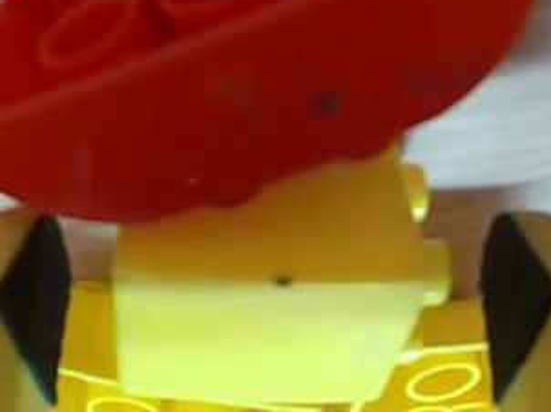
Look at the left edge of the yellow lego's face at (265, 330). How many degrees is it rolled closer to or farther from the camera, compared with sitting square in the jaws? Closer by 2°
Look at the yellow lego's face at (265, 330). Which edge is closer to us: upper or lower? Upper
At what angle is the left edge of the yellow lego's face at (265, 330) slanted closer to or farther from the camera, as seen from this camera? Closer by 4°
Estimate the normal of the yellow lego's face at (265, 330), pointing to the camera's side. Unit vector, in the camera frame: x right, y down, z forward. x=0.05, y=0.70, z=-0.71
